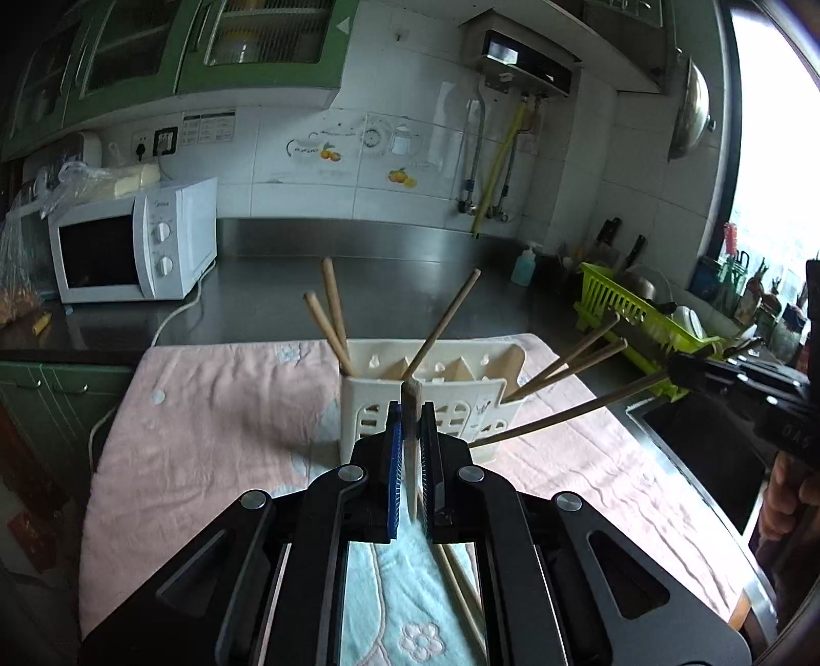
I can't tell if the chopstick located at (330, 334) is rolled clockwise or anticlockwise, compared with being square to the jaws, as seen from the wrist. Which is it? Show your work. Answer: Ends: lower (354, 376); upper (306, 292)
Axis, upper to lower (right, down, forward): [0.17, 0.63, 0.76]
Fingers: [0.00, -0.27, 0.96]
Result: Anticlockwise
